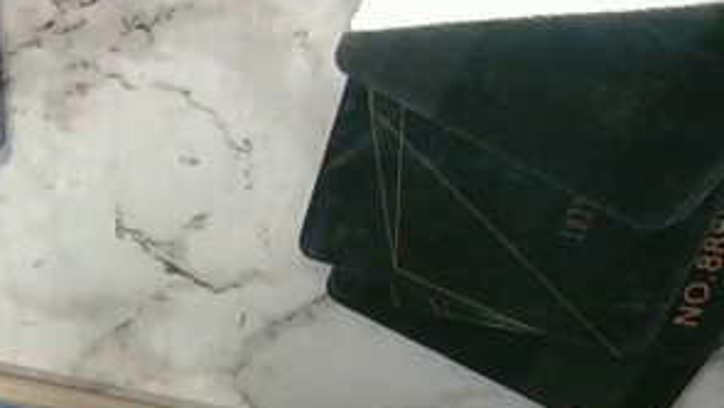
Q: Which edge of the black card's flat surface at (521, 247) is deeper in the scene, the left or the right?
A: left
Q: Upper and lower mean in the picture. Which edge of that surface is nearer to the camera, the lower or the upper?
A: upper
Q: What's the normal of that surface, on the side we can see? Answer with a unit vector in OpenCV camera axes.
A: x=-0.44, y=0.15, z=-0.89
